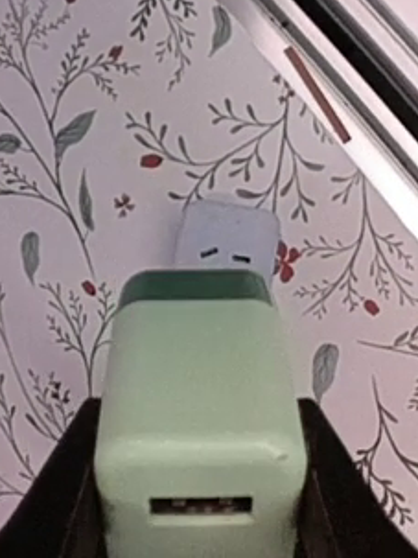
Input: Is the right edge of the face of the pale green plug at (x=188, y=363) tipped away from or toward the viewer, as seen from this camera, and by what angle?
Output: Toward by 5 deg.
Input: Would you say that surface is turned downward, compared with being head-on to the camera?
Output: Nope.
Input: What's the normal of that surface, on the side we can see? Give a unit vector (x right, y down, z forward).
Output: [-0.04, -0.84, -0.54]
